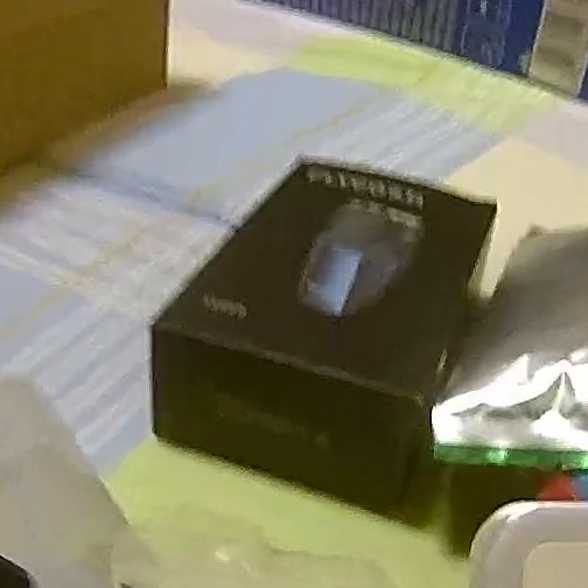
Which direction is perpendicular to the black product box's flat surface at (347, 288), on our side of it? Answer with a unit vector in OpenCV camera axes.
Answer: (0.08, -0.82, -0.57)
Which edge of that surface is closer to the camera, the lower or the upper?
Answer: the lower edge
